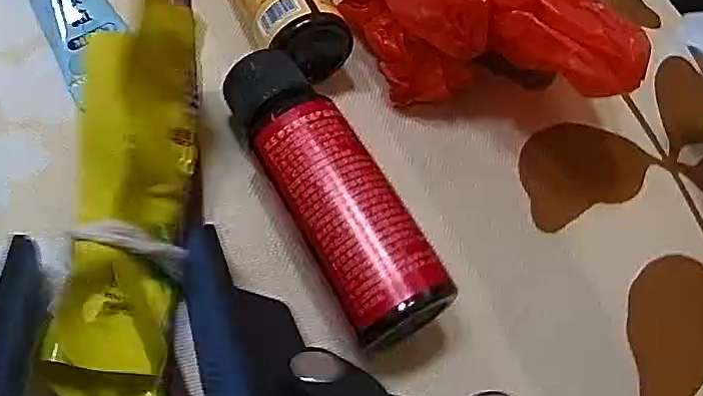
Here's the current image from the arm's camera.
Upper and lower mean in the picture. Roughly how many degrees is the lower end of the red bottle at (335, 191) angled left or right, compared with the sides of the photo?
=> right by 32°
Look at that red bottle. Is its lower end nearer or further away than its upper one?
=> nearer
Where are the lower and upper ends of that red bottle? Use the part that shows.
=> (416, 329) and (247, 54)
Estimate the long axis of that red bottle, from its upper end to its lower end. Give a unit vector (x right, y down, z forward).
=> x=0.51, y=0.78, z=-0.36
